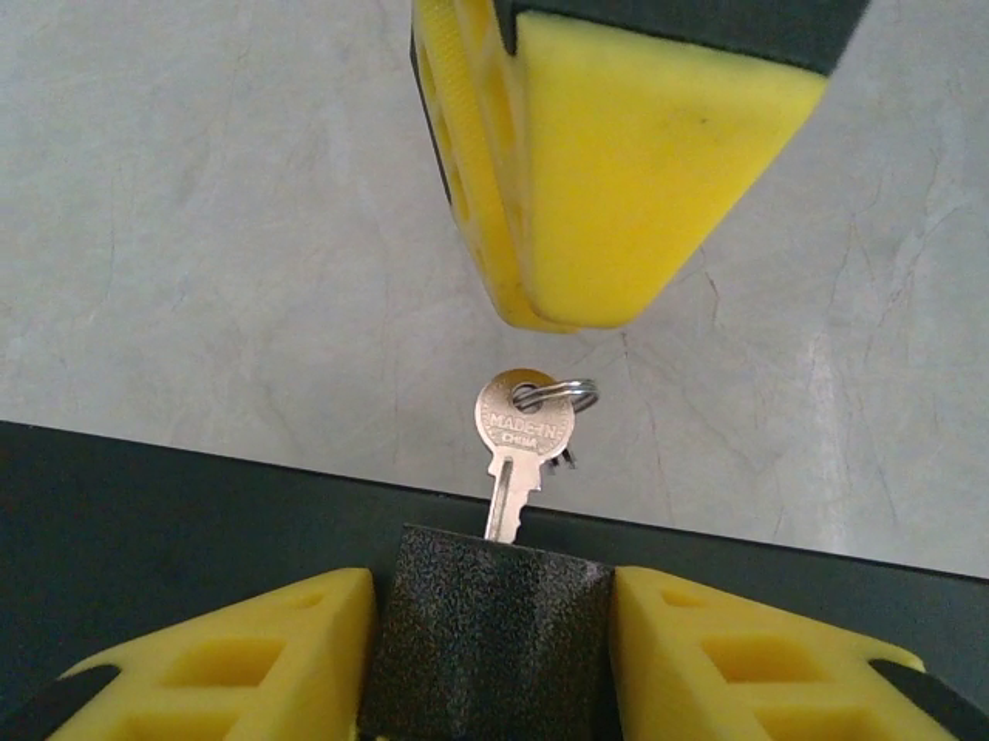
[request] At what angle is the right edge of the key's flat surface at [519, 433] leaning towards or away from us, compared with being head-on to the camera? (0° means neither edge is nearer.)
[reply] away by 5°
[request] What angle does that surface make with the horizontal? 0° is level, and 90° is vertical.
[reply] 6°
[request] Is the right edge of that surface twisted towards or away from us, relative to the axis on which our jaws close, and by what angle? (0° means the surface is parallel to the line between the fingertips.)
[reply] away by 2°
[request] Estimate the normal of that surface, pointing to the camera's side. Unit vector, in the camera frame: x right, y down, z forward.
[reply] x=0.05, y=-0.23, z=-0.97
